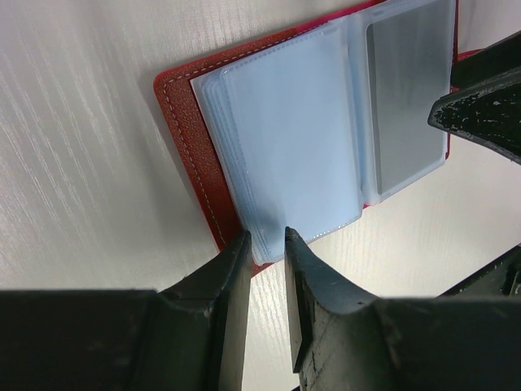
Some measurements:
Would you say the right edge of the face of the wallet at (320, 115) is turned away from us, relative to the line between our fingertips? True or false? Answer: True
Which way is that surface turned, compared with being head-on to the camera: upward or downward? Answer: Down
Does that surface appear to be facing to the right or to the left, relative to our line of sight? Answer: Right
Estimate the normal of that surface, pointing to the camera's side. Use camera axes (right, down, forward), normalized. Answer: x=0.44, y=0.37, z=-0.82
